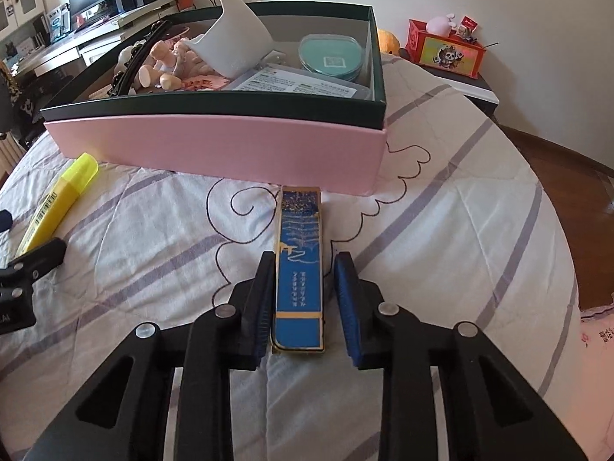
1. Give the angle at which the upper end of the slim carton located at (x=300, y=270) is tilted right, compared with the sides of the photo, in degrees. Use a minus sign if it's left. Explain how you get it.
Ends: upper (x=299, y=187); lower (x=300, y=352)
Result: 0
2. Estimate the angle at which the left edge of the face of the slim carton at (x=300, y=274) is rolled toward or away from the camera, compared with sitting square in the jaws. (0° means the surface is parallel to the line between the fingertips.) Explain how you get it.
Normal (right, down, forward): (0.00, -0.48, -0.88)
Line between the fingertips: (1.00, 0.00, 0.01)
Result: 1 deg away
